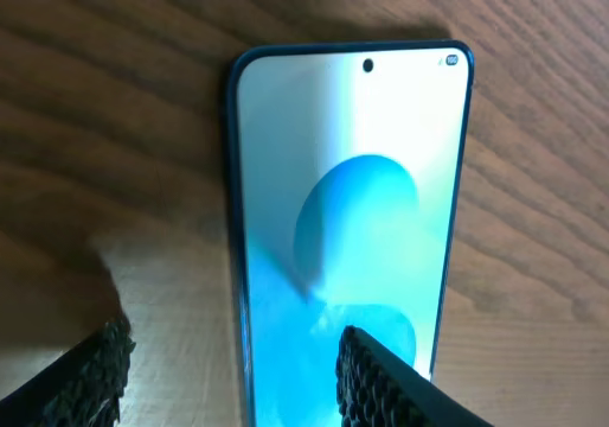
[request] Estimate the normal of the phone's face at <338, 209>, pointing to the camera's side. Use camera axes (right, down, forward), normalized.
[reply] [0.50, 0.28, -0.82]
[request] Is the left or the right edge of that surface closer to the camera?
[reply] left
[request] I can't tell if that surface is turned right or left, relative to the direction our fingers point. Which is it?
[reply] right
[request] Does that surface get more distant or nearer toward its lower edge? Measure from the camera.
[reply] more distant
